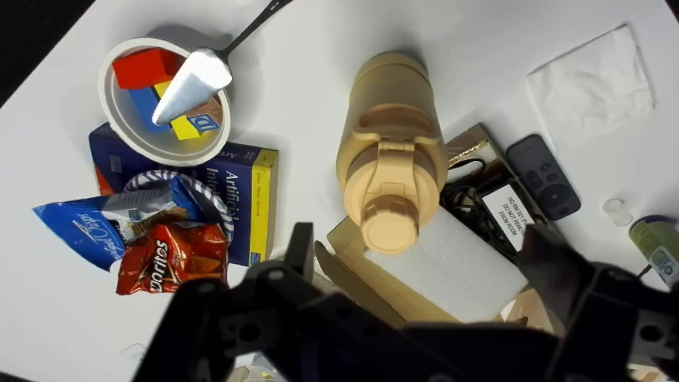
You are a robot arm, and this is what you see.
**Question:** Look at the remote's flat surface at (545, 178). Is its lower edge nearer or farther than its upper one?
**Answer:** farther

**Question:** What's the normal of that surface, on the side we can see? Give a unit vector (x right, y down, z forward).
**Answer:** (-0.10, 0.55, -0.83)

